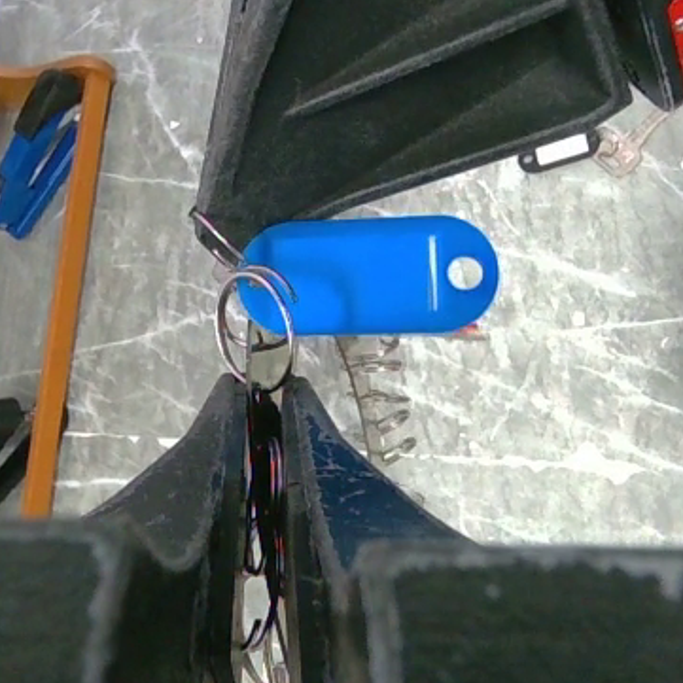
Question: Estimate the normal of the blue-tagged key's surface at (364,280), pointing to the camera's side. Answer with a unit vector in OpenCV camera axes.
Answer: (-0.28, 0.21, -0.94)

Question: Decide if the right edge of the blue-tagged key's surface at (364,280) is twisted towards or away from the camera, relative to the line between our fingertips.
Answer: towards

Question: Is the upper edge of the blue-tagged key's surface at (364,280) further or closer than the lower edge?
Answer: closer

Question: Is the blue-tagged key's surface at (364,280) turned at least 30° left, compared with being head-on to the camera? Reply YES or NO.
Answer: NO

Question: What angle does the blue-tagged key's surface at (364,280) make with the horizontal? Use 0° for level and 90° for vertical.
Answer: 23°

